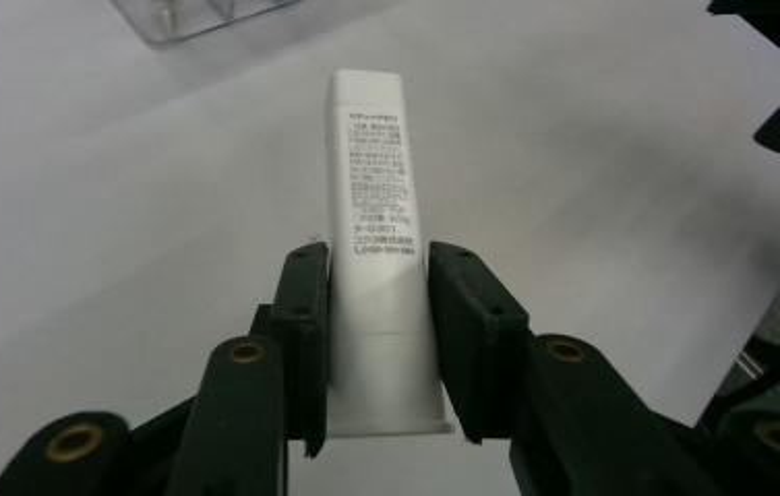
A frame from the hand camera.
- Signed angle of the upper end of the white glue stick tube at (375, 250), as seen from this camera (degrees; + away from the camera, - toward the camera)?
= 27
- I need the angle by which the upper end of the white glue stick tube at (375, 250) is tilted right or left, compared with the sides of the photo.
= 4° left
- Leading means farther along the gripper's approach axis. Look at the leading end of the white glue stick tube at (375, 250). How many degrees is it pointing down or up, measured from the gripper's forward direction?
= 48° up
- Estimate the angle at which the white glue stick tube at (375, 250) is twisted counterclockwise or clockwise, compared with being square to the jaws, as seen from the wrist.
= 2° counterclockwise
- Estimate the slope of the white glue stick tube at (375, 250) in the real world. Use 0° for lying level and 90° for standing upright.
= 0°
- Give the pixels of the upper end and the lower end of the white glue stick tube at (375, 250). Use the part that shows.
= (364, 69) and (387, 433)
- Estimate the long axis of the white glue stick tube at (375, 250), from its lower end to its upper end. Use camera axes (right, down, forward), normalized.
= [-0.07, -0.91, 0.40]
